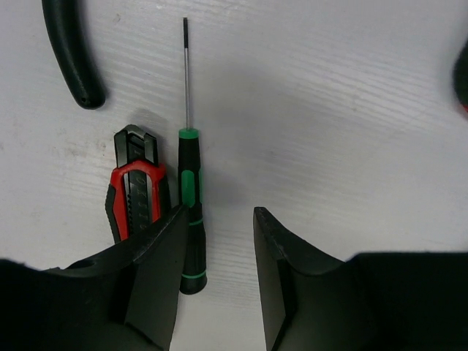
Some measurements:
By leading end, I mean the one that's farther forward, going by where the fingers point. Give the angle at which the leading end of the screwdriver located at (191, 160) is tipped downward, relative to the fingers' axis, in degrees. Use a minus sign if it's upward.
-56
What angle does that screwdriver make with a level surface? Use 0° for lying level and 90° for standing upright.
8 degrees.
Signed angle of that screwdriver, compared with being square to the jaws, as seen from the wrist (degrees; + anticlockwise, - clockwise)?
1
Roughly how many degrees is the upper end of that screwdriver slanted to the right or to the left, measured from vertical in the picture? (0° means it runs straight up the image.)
3 degrees to the left.
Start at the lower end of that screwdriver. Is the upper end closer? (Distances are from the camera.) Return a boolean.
True
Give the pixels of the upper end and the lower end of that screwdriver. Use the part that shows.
(183, 17) and (199, 293)
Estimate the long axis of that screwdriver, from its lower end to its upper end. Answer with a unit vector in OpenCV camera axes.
x=-0.02, y=-0.96, z=-0.27
